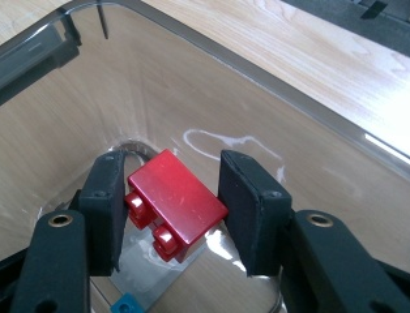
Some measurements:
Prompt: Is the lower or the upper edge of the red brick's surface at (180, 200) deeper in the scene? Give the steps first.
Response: Normal (right, down, forward): (0.21, -0.56, -0.80)
Result: the upper edge

